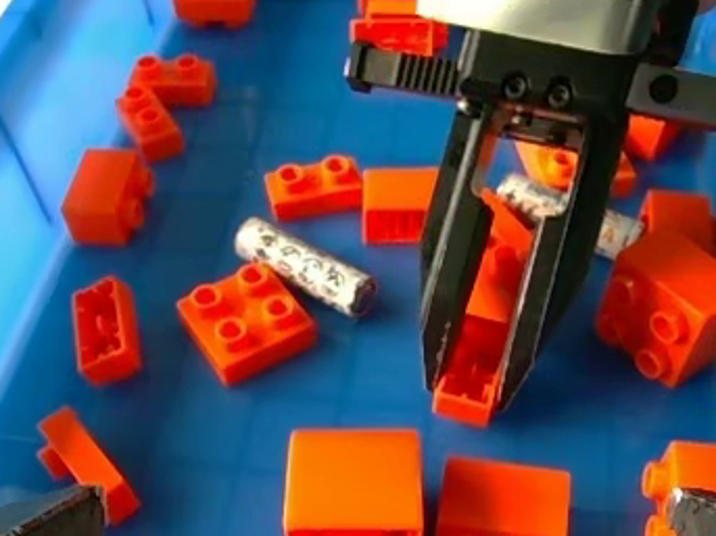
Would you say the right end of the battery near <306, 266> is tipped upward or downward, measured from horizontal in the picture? downward
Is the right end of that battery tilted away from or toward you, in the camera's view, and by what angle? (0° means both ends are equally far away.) toward me by 31 degrees
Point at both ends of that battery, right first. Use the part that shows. <371, 303> and <239, 229>
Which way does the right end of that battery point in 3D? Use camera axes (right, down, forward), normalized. x=0.78, y=0.42, z=-0.46
